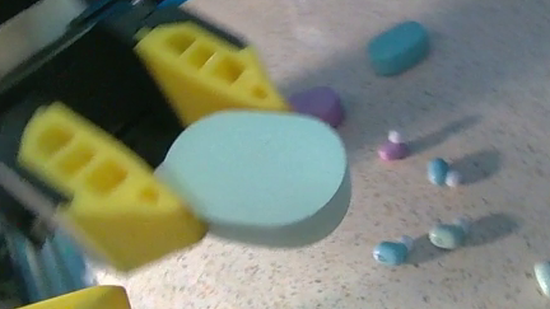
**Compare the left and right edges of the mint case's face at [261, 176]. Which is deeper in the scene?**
Left.

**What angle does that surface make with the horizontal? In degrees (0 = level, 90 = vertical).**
20°.

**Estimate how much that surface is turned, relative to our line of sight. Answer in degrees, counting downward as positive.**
-28

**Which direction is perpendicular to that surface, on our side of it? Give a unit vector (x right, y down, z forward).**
x=-0.15, y=-0.51, z=-0.85

